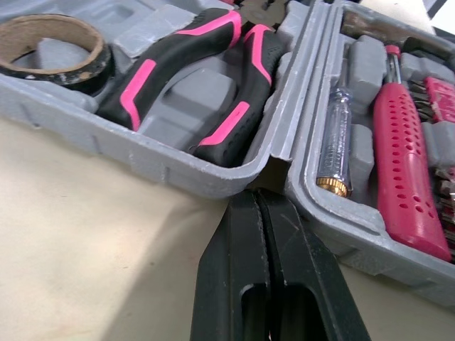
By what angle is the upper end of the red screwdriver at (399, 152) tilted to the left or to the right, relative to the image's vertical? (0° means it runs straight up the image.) 6° left.
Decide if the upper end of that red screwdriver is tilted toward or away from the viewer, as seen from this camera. Away.
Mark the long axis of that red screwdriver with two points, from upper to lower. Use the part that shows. (388, 45) and (410, 259)
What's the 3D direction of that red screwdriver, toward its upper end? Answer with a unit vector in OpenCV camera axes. x=0.32, y=-0.71, z=0.63
